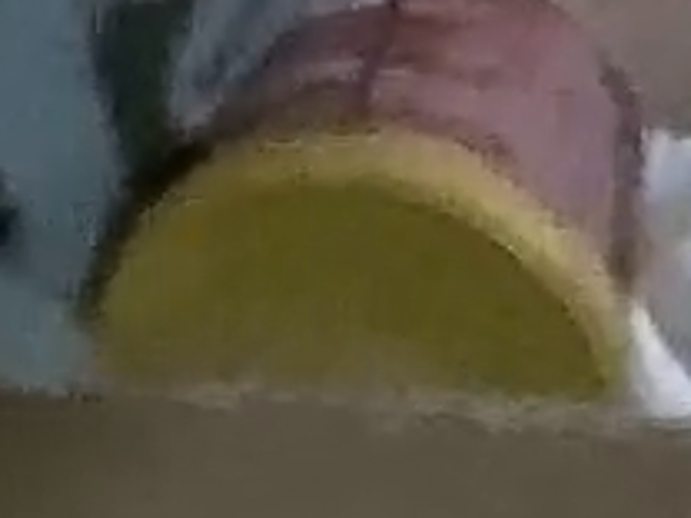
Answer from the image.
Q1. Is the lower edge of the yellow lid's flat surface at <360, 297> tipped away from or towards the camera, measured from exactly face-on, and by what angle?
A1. away by 25 deg

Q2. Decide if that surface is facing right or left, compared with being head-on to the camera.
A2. left

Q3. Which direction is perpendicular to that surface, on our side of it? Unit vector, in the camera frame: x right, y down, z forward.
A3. [-0.14, 0.40, -0.90]

